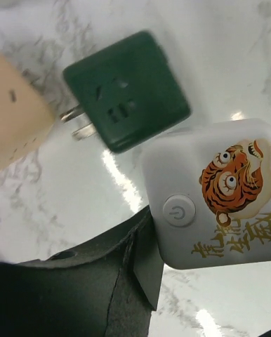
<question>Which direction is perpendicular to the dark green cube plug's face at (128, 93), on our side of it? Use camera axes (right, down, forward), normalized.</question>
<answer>x=-0.14, y=0.19, z=-0.97</answer>
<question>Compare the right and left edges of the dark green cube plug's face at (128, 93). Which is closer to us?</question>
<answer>right</answer>
